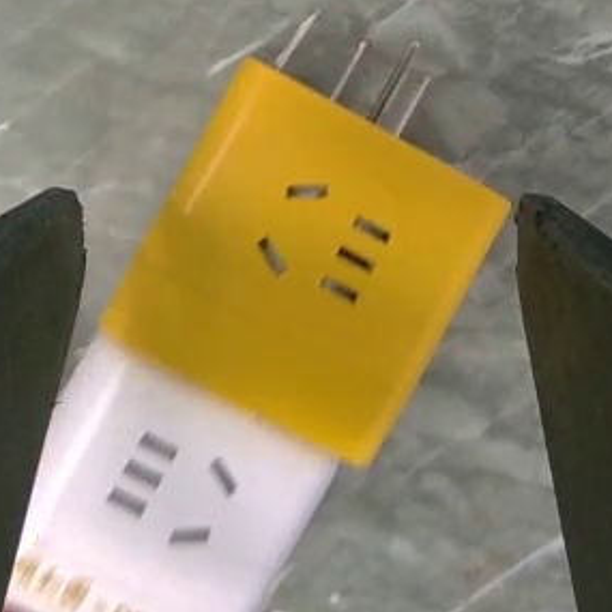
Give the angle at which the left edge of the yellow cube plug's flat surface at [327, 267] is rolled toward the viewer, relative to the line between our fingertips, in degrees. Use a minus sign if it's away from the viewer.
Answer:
4
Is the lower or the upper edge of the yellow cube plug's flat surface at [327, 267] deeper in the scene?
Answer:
lower
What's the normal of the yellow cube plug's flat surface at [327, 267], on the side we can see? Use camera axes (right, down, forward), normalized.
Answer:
[0.03, 0.25, -0.97]
